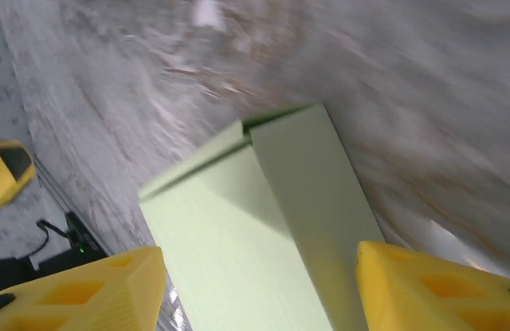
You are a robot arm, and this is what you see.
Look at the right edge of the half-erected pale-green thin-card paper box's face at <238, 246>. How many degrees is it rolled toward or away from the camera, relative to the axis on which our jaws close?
toward the camera by 43°
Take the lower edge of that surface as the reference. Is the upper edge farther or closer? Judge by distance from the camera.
closer
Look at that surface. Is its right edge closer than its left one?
yes
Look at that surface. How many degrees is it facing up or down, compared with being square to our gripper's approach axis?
up by 6°
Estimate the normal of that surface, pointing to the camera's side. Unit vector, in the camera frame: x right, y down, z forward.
x=-0.68, y=0.31, z=-0.66
